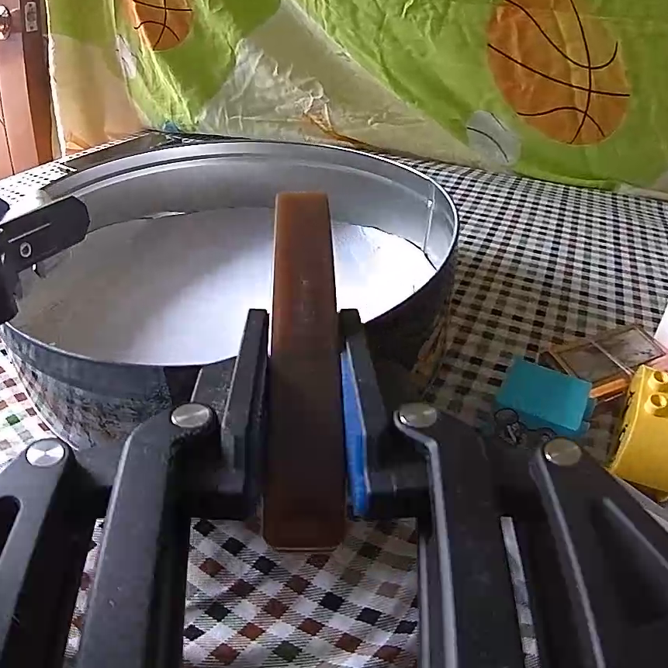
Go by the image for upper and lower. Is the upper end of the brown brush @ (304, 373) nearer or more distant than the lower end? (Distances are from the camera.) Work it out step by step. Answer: Ends: upper (303, 192); lower (304, 550)
Axis, lower to upper (right, down, forward): (-0.04, -0.85, 0.52)
Result: more distant
